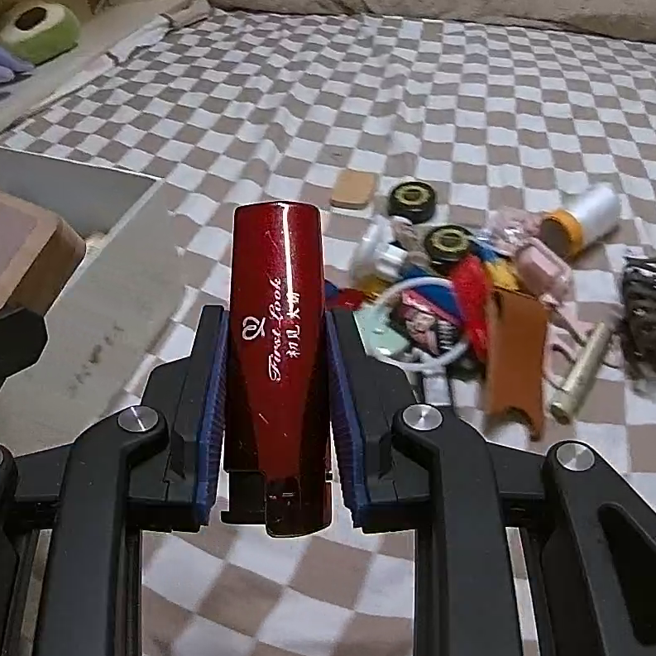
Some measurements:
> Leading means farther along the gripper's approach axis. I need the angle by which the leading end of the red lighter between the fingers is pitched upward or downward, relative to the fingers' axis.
upward by 44°
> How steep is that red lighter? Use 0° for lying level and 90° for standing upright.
22°
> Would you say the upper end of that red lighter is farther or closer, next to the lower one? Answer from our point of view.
farther
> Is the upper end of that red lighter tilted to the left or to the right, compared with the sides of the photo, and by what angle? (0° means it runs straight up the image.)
0°
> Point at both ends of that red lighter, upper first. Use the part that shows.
(279, 200) and (277, 538)
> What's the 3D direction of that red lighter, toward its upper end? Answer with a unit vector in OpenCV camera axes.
(-0.03, -0.96, 0.27)
